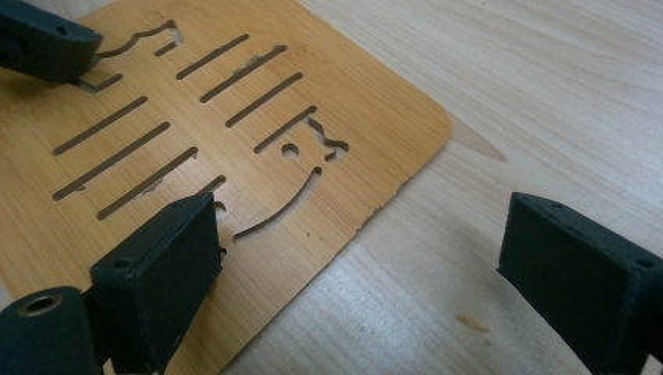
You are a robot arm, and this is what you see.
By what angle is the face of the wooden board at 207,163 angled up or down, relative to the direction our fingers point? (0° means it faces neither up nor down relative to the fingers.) 42 degrees up
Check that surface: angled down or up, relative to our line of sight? Up
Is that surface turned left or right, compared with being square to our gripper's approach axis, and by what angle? 2 degrees right
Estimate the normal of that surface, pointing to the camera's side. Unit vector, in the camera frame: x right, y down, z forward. x=0.04, y=-0.41, z=-0.91
